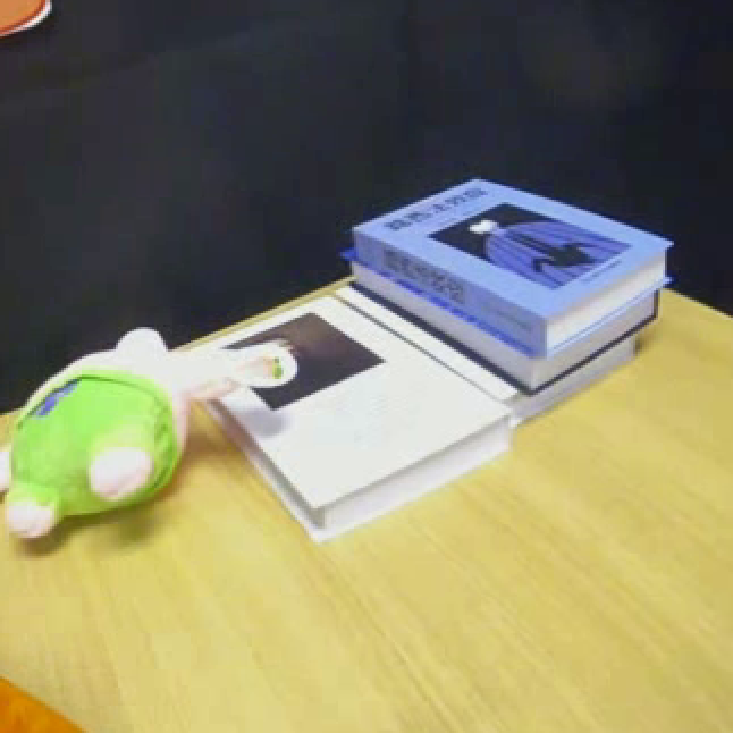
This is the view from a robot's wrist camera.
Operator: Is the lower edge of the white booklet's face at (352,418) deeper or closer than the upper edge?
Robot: Closer
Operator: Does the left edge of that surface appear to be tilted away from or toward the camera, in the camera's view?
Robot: Away
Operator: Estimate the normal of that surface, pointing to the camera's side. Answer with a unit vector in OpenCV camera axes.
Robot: [-0.12, -0.82, -0.56]
